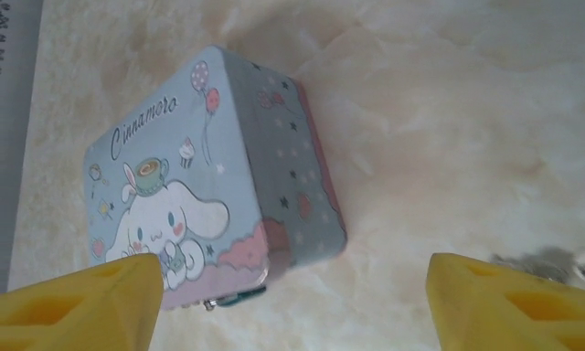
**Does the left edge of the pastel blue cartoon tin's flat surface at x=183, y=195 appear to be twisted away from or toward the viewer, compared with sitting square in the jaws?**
Away.

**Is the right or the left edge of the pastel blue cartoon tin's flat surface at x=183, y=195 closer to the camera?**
Right.

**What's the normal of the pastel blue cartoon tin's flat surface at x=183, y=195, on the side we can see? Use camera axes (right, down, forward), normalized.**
[-0.61, -0.02, -0.79]

